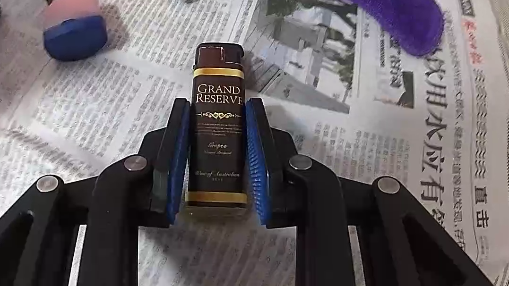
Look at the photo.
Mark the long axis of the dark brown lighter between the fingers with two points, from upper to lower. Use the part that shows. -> (217, 42) and (216, 208)
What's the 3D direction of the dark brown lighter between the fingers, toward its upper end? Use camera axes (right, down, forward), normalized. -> [-0.05, -0.95, 0.32]
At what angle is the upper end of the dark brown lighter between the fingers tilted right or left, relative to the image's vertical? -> right by 1°
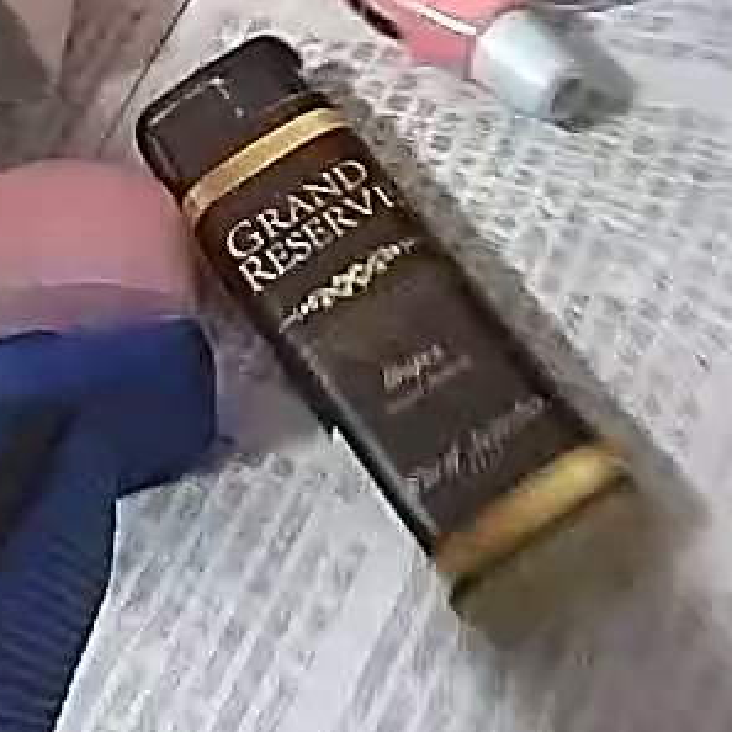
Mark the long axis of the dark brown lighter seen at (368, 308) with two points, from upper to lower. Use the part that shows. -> (197, 69) and (545, 543)
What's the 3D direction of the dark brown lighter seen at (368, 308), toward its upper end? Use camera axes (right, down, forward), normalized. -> [-0.50, -0.70, 0.50]
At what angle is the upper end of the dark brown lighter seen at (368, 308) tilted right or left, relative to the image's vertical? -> left by 36°
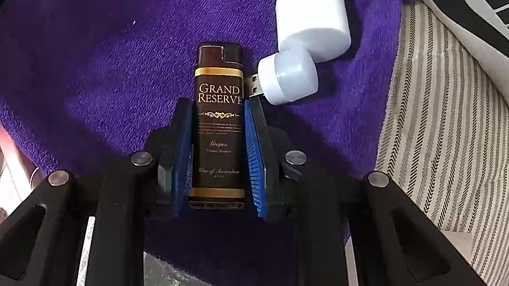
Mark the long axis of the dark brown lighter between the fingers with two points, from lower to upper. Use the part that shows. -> (219, 209) and (218, 42)
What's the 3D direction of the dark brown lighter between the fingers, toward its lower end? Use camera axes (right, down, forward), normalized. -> [0.06, 0.98, -0.19]
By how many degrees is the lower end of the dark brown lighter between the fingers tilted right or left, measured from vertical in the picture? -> right by 1°
